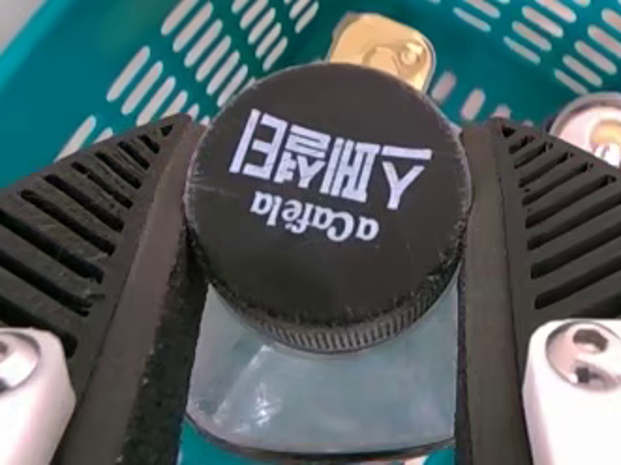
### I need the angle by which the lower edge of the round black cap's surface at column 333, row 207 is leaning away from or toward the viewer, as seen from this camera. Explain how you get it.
Normal (right, down, forward): (-0.13, -0.28, -0.95)
Result: Toward the viewer by 18°

